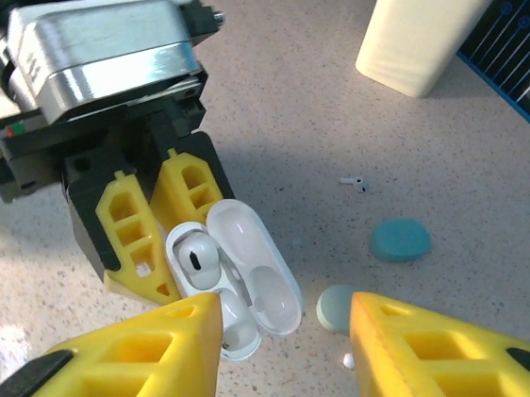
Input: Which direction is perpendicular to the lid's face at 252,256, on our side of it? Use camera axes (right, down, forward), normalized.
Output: (-0.14, -0.07, -0.99)
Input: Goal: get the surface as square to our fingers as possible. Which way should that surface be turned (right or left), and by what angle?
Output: Turn it 6° right.
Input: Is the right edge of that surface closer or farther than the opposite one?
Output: Closer.
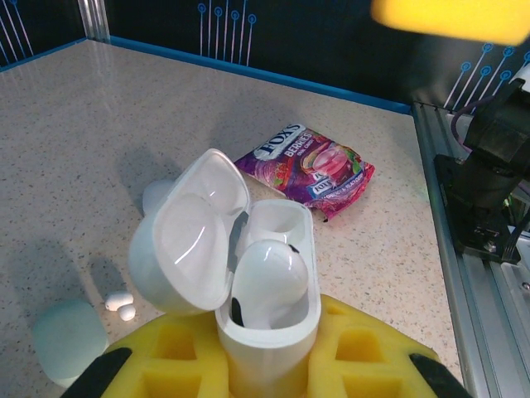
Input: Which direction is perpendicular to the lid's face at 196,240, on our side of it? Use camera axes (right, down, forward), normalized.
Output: (0.80, -0.54, -0.27)
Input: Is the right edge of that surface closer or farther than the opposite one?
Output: Farther.
